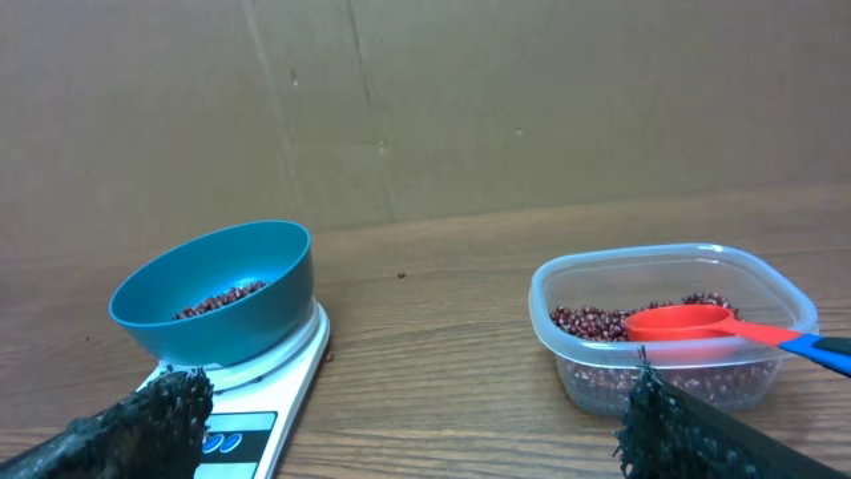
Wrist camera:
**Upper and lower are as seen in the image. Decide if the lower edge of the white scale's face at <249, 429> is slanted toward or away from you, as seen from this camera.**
Toward me.

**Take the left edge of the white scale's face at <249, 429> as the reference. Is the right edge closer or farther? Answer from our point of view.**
Closer.

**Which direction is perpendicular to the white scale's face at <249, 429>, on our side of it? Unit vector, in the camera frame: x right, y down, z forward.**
[-0.15, -0.84, -0.52]

